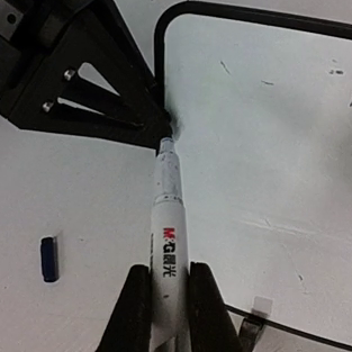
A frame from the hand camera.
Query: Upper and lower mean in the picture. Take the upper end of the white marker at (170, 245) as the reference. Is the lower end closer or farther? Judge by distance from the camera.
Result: Closer
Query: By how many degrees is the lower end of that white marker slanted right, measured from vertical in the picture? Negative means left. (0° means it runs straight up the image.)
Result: 0
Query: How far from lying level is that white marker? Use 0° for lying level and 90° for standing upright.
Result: 17°
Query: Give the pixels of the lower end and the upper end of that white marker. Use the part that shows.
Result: (171, 351) and (169, 138)
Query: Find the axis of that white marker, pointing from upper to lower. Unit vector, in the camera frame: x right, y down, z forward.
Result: (0.02, 0.69, -0.72)
